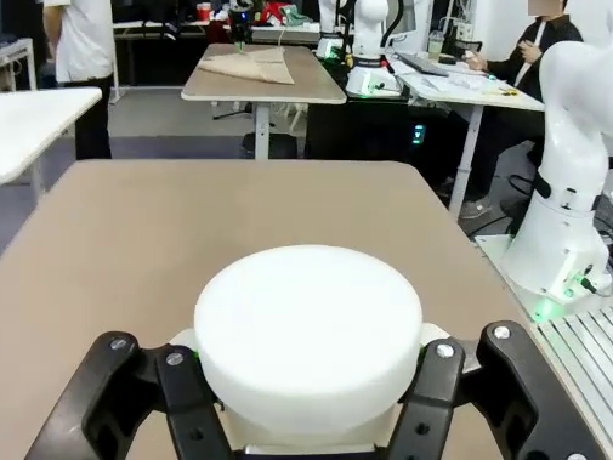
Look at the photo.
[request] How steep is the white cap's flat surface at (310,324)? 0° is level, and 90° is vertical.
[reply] 5°
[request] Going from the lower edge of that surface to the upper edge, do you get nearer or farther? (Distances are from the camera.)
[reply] farther
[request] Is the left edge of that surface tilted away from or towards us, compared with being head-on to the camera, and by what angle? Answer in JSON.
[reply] {"direction": "away", "degrees": 2}
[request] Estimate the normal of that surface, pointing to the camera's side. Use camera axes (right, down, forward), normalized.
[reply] (-0.03, -0.85, -0.53)
